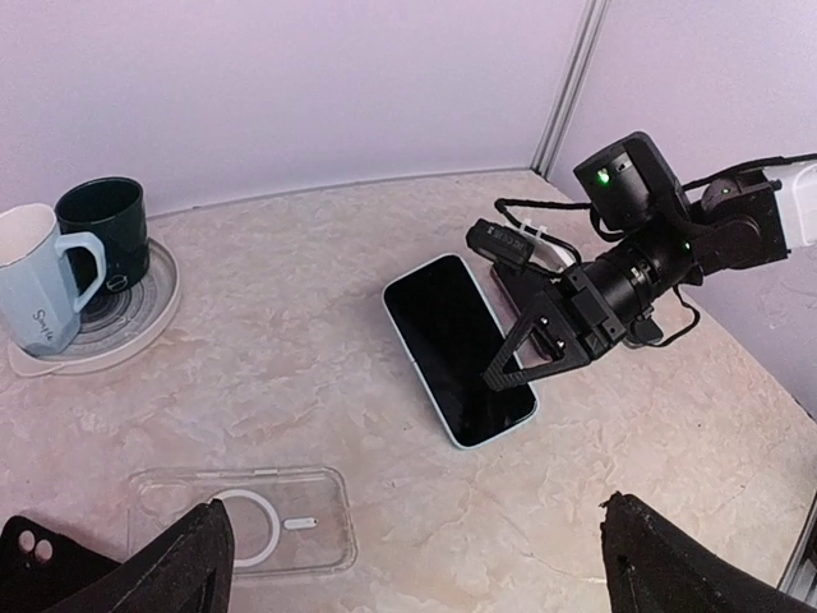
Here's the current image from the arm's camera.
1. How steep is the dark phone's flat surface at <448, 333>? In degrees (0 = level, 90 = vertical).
42°
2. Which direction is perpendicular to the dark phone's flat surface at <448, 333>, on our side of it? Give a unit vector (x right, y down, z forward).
x=-0.15, y=-0.19, z=-0.97
